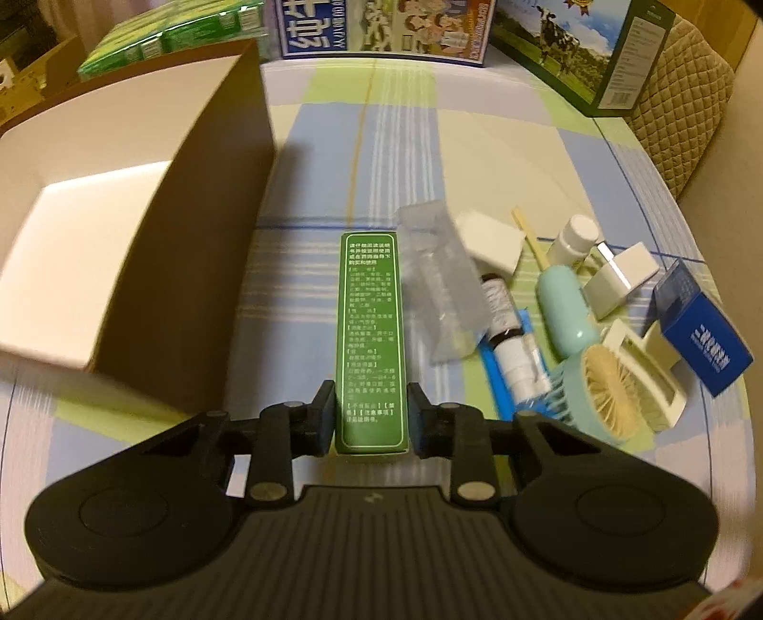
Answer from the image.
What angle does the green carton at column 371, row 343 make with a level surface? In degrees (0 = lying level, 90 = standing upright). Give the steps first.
Ends: lower column 371, row 454; upper column 370, row 231
Axis, upper to lower (right, down, forward): x=0.02, y=0.88, z=-0.47
Up: x=0.05, y=-0.43, z=-0.90
Result: 3°
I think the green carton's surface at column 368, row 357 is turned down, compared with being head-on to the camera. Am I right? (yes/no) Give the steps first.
Normal (right, down, forward): x=0.01, y=-0.47, z=-0.88
Result: No
